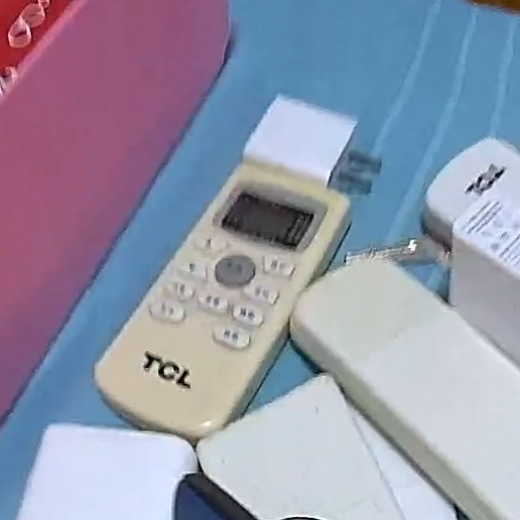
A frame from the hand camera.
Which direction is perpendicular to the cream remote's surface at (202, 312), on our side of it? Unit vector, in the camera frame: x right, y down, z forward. [-0.08, -0.63, -0.77]
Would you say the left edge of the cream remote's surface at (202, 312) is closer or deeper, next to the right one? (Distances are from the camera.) deeper
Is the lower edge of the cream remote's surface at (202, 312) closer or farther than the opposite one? closer
